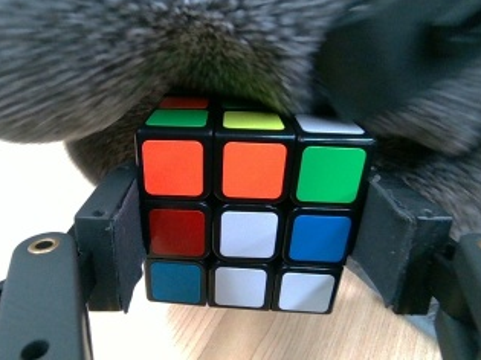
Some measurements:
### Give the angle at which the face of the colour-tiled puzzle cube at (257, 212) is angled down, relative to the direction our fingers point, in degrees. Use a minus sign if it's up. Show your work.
Normal (right, down, forward): [-0.01, 0.41, -0.91]
Fingers: [-0.09, -0.31, 0.95]
Result: 7

